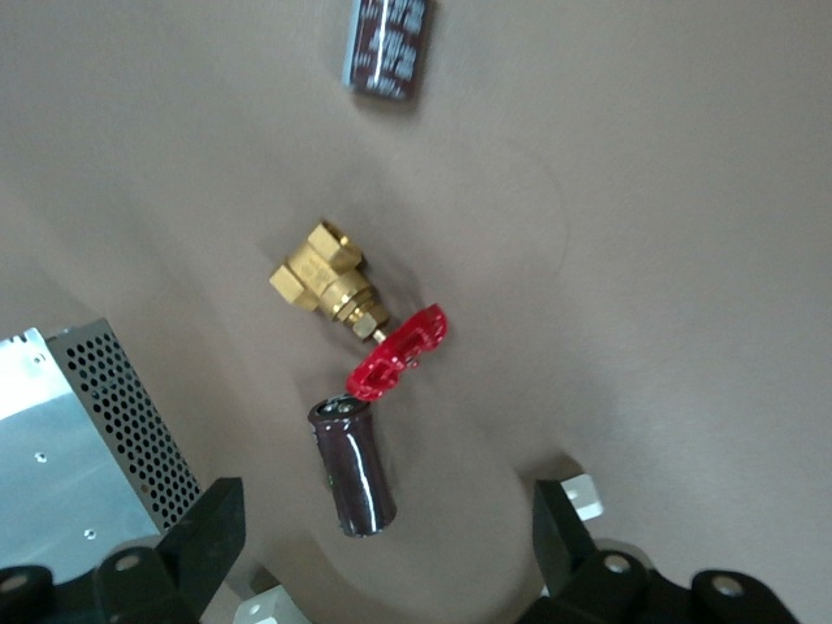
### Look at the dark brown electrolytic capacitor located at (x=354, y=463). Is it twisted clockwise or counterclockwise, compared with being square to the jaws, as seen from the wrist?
Counterclockwise

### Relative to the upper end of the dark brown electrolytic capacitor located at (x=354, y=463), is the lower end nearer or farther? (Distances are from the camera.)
Farther

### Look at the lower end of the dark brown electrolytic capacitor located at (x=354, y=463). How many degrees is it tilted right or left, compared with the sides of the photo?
13° right

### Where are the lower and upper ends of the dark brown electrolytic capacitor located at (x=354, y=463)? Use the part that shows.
(x=370, y=534) and (x=339, y=396)

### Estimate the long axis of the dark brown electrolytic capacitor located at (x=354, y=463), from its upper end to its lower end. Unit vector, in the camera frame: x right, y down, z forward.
(0.18, 0.97, 0.16)

